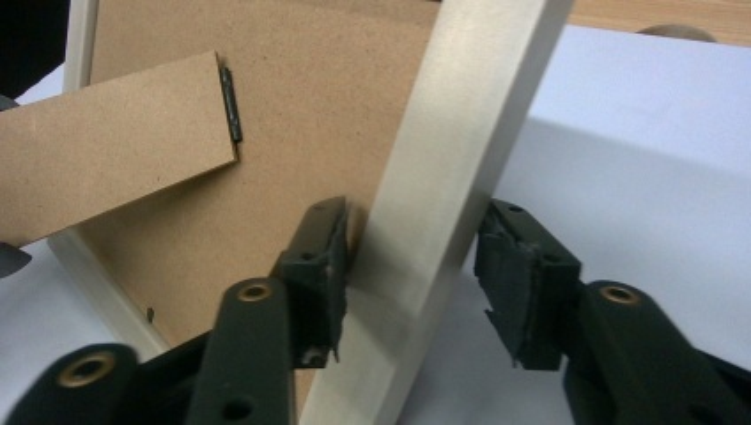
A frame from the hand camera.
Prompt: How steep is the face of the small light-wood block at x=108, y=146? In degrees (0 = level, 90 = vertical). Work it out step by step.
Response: Normal (right, down, forward): x=0.17, y=0.09, z=-0.98
Up: x=-0.27, y=-0.53, z=-0.80
Result: 46°

